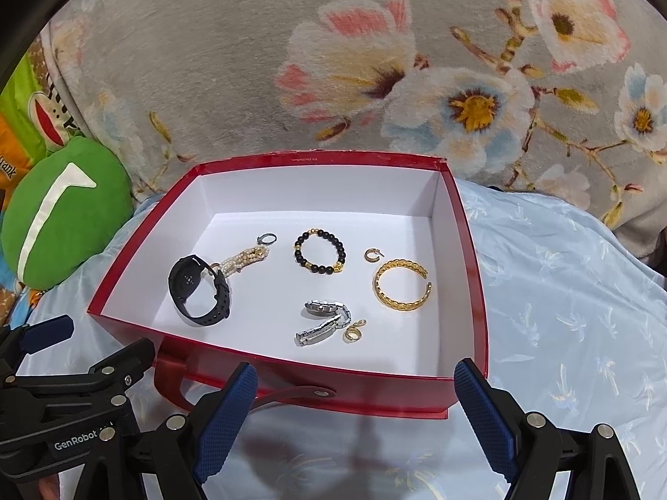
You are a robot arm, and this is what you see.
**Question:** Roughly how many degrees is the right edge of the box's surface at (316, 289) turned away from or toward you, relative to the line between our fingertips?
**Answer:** toward me by 1 degree

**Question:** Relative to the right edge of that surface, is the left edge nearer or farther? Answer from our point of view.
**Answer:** farther

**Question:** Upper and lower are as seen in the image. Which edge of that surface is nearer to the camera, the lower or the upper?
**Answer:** the lower edge

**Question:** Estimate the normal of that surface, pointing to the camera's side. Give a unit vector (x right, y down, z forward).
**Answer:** [-0.09, -0.70, -0.71]

